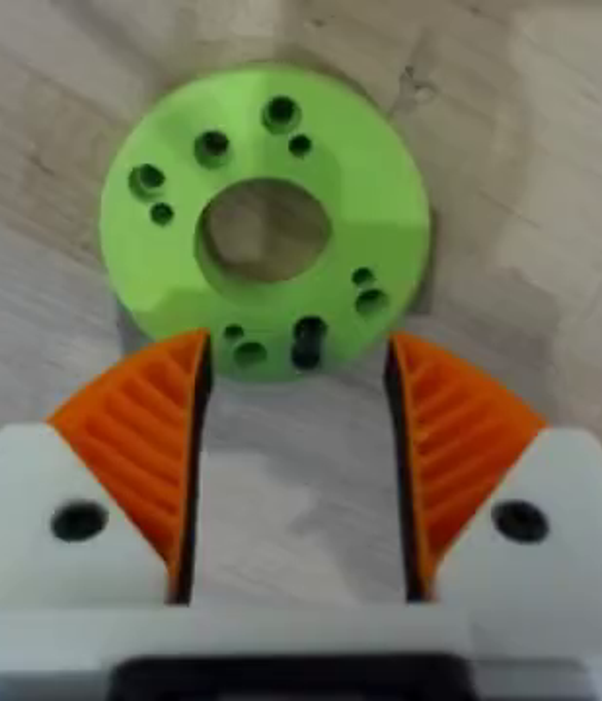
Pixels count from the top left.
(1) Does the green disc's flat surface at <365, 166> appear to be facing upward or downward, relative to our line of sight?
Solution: Downward.
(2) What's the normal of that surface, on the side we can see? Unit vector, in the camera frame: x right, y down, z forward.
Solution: [0.03, 0.48, -0.88]
